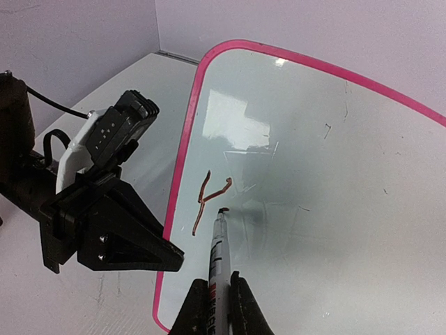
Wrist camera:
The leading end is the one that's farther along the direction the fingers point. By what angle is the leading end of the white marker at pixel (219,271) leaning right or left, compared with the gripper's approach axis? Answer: 1° right
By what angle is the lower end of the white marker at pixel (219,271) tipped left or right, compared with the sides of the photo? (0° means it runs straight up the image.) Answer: 0°
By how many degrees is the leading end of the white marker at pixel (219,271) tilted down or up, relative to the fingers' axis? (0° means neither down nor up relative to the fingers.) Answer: 14° down
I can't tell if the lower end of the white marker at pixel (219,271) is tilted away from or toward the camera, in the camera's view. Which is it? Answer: toward the camera
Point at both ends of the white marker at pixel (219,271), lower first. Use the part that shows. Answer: (219,334) and (219,208)
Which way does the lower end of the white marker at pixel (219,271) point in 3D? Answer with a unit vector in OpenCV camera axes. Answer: (0.01, 0.21, -0.98)
